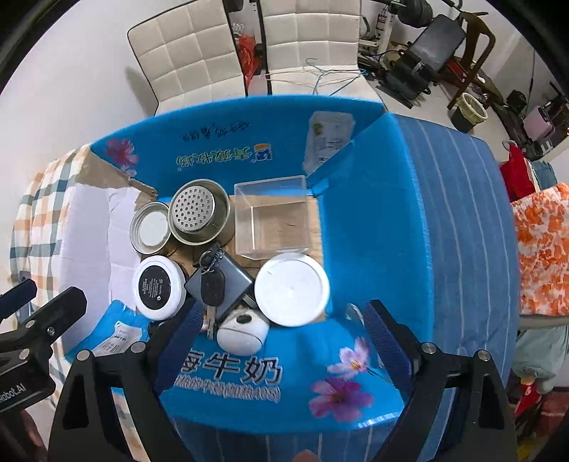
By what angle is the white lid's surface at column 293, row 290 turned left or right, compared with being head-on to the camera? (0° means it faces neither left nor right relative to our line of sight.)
2° left
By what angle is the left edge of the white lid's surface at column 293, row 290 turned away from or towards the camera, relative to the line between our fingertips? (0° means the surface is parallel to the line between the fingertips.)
5° away
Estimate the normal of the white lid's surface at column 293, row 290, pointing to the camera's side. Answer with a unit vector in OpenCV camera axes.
[-0.07, -0.26, -0.96]
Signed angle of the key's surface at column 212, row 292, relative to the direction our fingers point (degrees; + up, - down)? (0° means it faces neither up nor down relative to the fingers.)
23
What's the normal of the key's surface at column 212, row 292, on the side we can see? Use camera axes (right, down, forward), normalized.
[-0.03, -0.20, -0.98]
